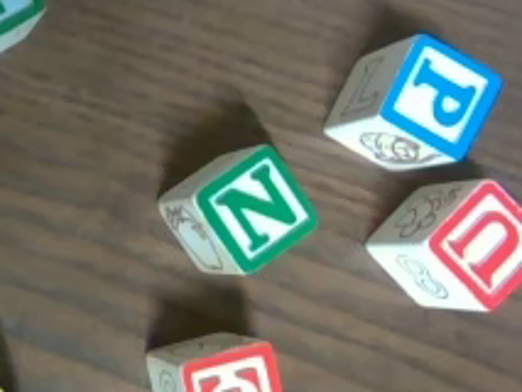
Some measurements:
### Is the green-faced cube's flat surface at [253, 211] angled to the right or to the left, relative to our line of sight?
right

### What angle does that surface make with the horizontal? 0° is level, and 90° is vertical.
1 degree

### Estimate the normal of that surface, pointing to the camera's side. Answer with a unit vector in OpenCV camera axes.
[0.45, -0.08, -0.89]

